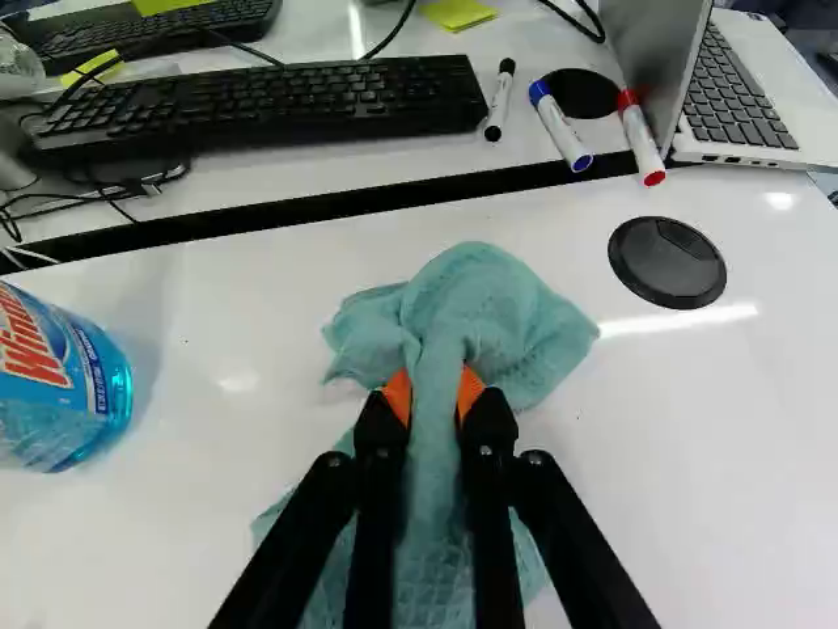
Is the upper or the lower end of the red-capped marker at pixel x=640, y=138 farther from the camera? The upper end.
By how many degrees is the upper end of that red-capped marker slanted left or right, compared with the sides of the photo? 21 deg left.
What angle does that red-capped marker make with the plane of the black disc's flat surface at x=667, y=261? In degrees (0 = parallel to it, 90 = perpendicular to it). 0 deg.
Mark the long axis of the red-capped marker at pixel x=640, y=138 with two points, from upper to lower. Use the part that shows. x=621, y=91 and x=657, y=183
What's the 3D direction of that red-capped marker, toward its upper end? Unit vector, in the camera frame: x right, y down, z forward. [0.05, -0.89, 0.45]
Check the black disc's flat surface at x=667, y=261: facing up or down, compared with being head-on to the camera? Up.
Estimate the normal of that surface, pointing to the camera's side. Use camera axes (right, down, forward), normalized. [-0.08, -0.45, -0.89]
